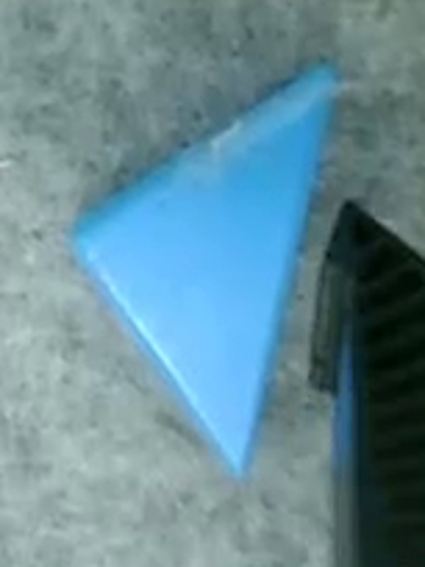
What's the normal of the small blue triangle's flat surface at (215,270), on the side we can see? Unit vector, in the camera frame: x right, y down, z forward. [0.03, 0.35, -0.94]
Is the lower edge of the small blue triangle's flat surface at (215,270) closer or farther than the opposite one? Farther
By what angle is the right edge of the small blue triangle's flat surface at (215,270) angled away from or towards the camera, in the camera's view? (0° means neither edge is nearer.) 2° away
